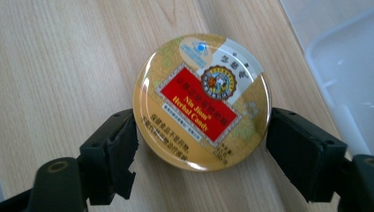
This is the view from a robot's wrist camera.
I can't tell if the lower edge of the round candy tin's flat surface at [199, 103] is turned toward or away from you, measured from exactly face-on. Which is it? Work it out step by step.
Normal (right, down, forward): [0.05, -0.15, -0.99]
Result: Toward

